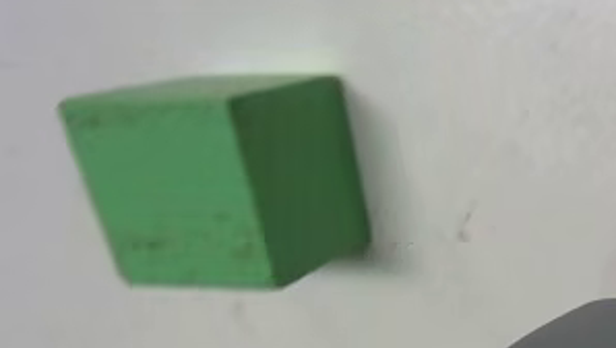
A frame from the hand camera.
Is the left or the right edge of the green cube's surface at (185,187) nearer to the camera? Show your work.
Normal (right, down, forward): [-0.47, 0.22, -0.85]
Result: Right
